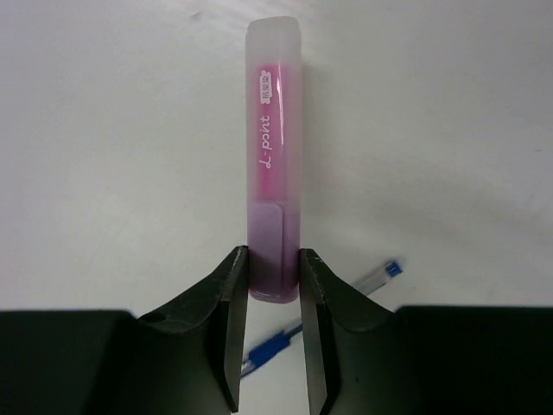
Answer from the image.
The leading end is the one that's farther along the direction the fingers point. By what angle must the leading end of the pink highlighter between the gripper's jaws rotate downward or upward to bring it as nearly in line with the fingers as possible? Turn it downward by 47 deg.
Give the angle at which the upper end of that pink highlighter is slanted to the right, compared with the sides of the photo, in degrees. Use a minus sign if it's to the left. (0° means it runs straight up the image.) -2
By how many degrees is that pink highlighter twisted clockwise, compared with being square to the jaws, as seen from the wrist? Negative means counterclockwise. -2
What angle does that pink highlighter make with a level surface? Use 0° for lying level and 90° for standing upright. 11 deg.
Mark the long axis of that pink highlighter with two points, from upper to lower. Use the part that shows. (x=270, y=17) and (x=279, y=302)
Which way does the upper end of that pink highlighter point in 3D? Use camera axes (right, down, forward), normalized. (-0.03, -0.99, -0.10)
